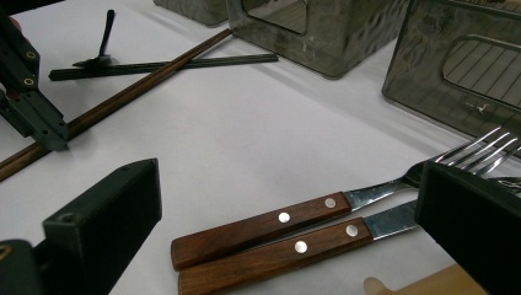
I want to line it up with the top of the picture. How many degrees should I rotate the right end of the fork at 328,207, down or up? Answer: turn it 19 degrees down
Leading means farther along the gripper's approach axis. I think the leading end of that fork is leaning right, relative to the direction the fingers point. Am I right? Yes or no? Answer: yes
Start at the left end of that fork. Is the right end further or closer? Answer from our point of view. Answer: further
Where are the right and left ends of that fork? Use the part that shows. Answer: 518,141 and 172,260
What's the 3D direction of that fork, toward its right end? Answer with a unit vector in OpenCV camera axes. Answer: (0.95, -0.27, 0.19)
